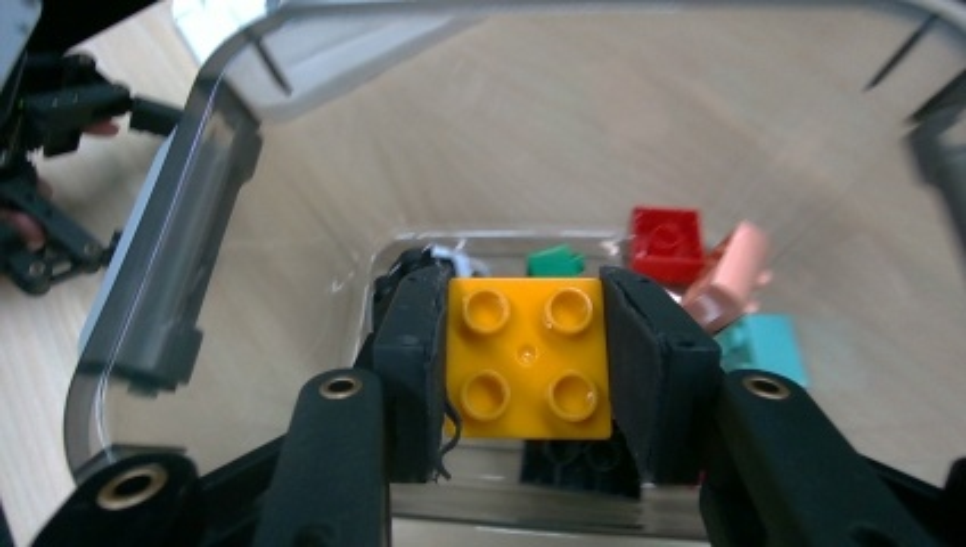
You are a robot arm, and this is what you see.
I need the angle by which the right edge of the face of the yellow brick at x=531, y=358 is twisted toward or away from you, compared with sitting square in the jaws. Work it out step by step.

Normal (right, down, forward): [-0.09, -0.23, -0.97]
Line between the fingertips: [1.00, 0.01, 0.01]
Result: Toward by 6 degrees.

